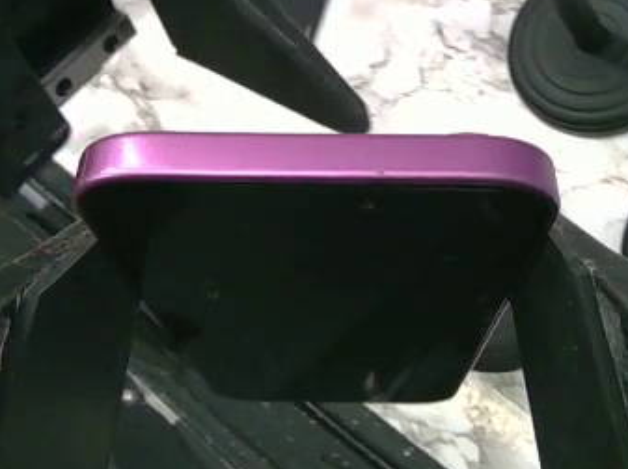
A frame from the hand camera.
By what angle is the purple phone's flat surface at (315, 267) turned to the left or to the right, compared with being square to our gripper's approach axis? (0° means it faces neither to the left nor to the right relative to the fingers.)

1° to the left.

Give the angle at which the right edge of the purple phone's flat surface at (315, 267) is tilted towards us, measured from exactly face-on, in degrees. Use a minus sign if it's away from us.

6

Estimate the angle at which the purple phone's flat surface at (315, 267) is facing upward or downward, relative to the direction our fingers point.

4° downward.

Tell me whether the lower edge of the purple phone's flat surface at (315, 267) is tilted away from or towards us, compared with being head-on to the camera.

Away from us.

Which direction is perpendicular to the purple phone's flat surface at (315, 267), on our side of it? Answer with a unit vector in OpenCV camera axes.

[-0.05, 0.89, -0.45]

